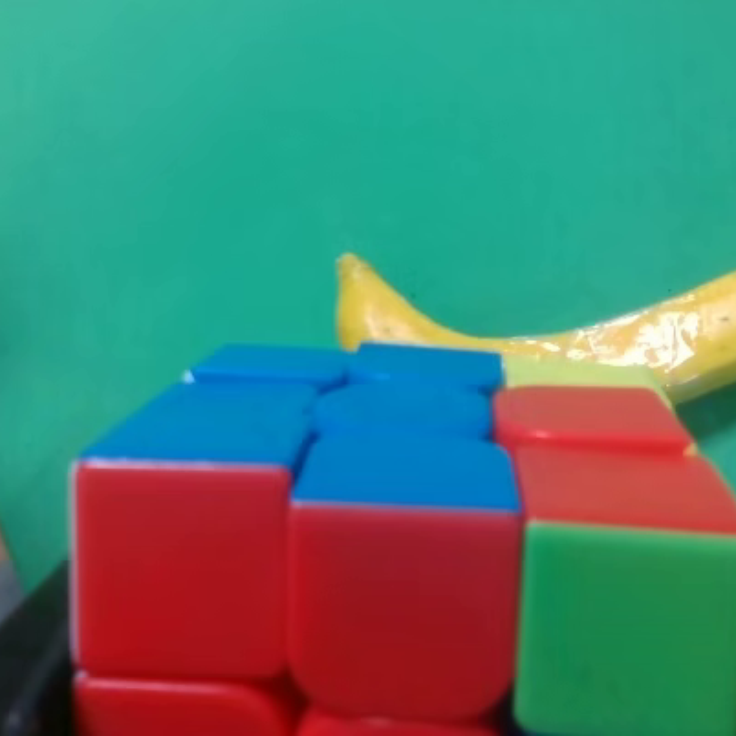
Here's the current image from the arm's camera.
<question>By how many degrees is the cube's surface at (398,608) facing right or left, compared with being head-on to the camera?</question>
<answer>6 degrees left</answer>
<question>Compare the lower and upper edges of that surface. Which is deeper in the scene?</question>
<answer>Lower</answer>
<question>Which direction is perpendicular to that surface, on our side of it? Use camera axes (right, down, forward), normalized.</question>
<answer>(-0.11, 0.24, -0.96)</answer>
